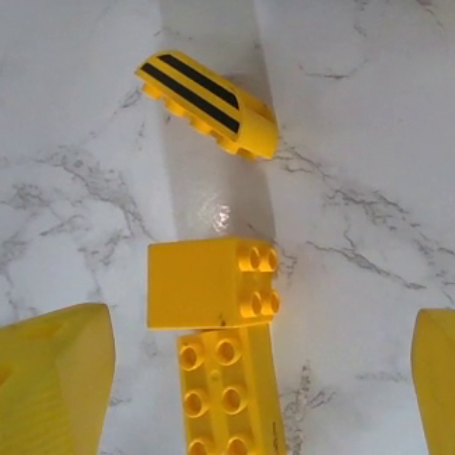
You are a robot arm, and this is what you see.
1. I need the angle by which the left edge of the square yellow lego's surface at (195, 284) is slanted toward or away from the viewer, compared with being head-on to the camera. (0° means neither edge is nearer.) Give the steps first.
Normal (right, down, forward): [-0.48, -0.09, -0.87]
Result: Away by 32°
